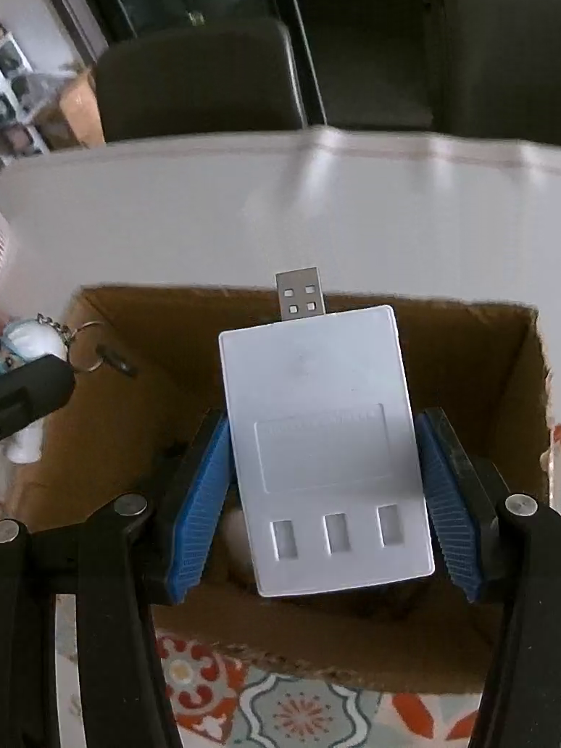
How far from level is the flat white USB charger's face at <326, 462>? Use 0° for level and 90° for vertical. 19 deg.
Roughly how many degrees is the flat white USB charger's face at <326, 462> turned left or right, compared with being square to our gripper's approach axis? Left by 5 deg.
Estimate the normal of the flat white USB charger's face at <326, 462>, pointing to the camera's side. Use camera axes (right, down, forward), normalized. [-0.16, -0.09, -0.98]
